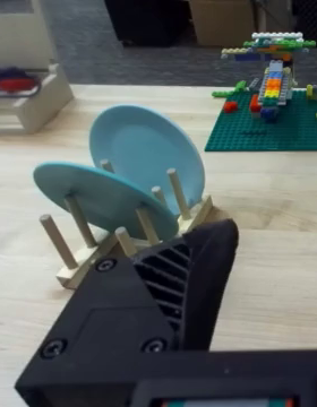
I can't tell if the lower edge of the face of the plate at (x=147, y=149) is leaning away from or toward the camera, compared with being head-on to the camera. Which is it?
Away
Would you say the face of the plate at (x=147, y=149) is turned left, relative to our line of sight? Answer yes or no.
Yes
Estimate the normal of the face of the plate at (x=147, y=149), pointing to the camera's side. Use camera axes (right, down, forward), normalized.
(-0.50, 0.50, -0.71)
